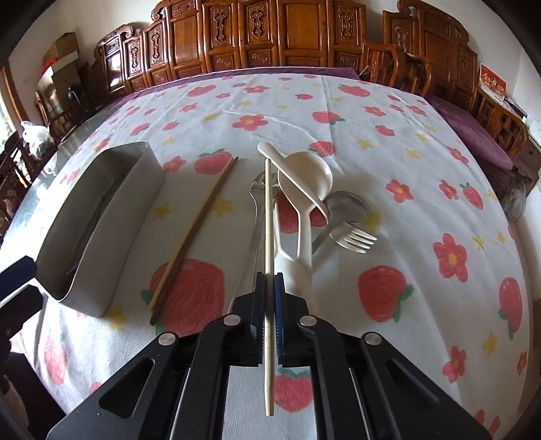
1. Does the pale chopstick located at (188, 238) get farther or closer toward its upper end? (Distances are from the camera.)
farther
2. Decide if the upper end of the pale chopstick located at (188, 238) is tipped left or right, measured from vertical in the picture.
right
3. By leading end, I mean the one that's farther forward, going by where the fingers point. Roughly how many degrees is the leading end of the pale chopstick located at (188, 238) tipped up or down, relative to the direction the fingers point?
up by 43 degrees
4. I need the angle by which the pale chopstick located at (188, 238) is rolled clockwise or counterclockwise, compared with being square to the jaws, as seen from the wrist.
clockwise by 25 degrees
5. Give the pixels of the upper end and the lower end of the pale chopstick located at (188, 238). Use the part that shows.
(237, 156) and (148, 323)
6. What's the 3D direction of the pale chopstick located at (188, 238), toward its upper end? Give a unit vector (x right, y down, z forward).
(0.30, -0.79, 0.54)
